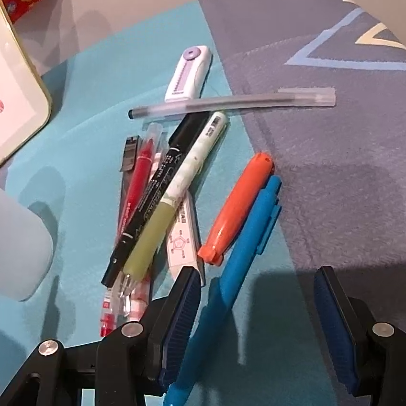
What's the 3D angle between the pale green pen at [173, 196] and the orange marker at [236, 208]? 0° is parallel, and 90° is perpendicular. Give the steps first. Ends: upper [223, 112]; lower [128, 283]
Axis, lower to upper (right, down, forward): [0.42, -0.82, 0.39]
Other ends: upper [266, 153]; lower [206, 262]
Other axis, lower to upper: [0.49, -0.85, 0.20]
Result: 12 deg
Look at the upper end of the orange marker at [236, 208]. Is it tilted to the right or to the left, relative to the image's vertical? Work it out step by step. Ends: upper [266, 153]; lower [206, 262]
Result: to the right
